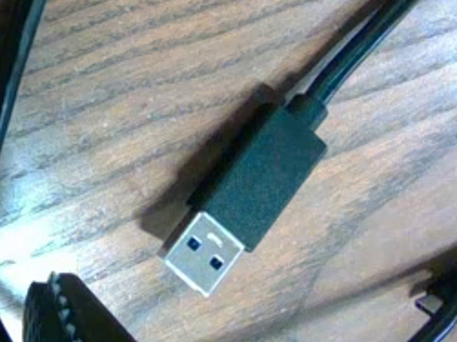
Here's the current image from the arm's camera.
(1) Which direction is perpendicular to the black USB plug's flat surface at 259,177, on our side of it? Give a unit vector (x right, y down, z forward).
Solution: [0.61, 0.27, -0.75]
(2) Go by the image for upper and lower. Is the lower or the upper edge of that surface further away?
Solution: Lower.
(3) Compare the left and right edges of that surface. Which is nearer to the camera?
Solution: Left.
